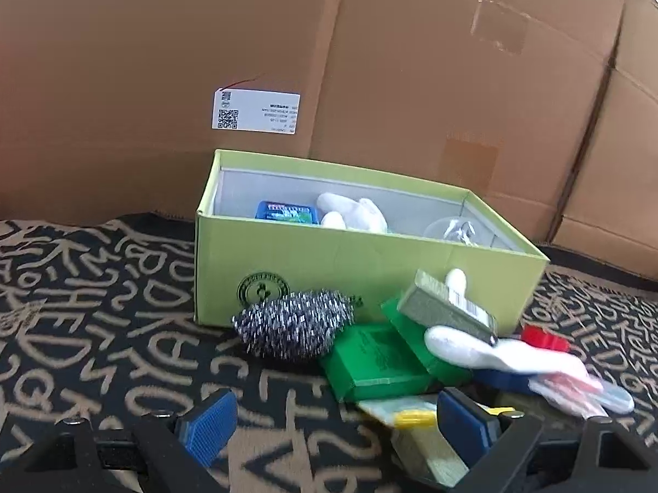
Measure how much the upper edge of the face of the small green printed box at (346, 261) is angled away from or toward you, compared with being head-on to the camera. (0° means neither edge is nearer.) toward me by 31 degrees
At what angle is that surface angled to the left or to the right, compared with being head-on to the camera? to the right by 13 degrees
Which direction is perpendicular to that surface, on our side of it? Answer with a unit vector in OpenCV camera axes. x=0.16, y=0.48, z=-0.86
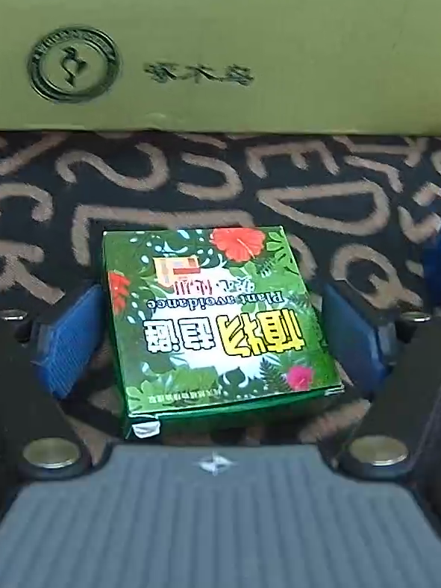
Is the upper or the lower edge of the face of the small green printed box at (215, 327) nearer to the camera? the lower edge
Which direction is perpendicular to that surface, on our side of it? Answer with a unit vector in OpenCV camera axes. x=0.16, y=-0.46, z=-0.88
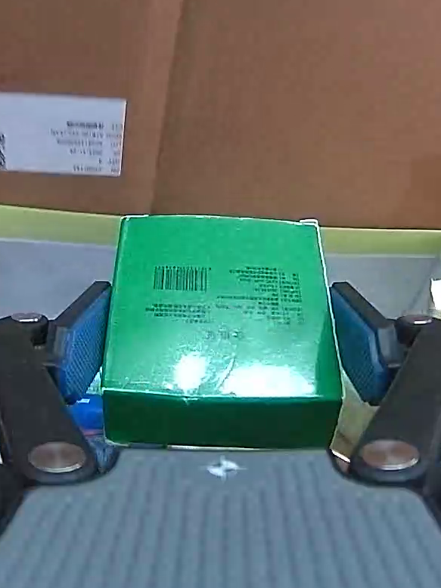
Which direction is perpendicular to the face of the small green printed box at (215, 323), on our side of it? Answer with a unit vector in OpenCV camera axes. x=0.06, y=-0.64, z=-0.77
